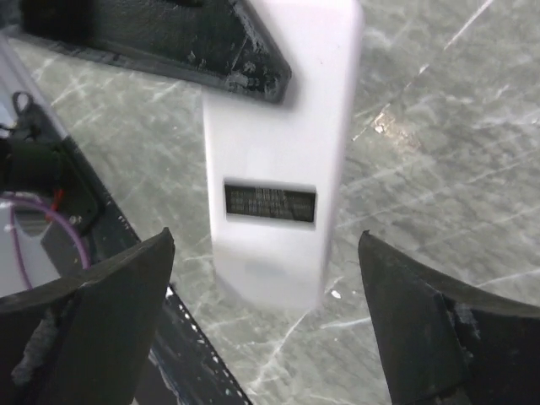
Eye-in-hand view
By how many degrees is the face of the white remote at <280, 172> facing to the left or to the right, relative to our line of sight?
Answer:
left by 13 degrees
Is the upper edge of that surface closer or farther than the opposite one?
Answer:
closer
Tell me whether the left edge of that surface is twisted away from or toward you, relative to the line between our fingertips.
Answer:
away
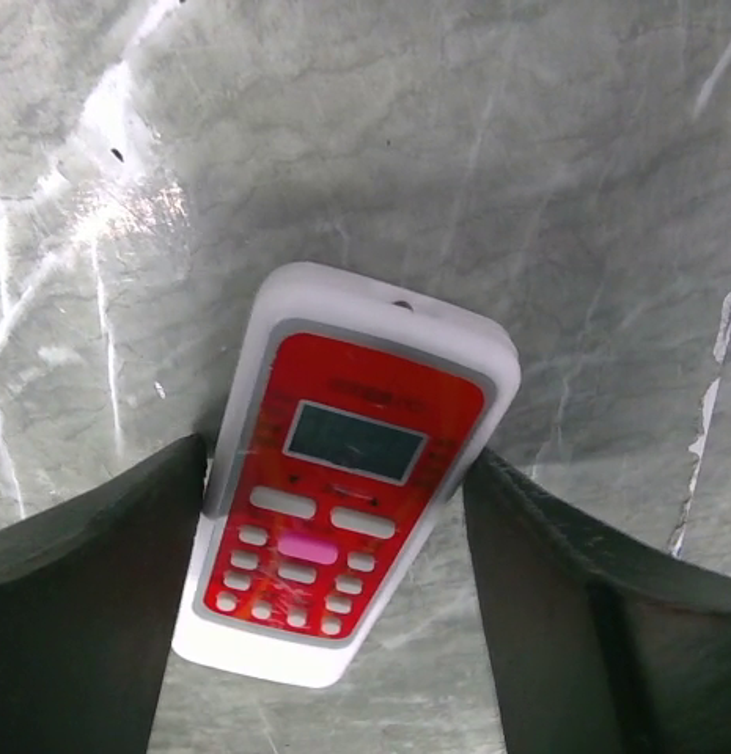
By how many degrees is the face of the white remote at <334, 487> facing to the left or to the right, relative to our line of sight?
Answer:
left by 5 degrees
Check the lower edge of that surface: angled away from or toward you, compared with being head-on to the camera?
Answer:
away
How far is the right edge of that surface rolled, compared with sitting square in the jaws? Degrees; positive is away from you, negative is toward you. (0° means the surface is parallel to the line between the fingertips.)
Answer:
-1
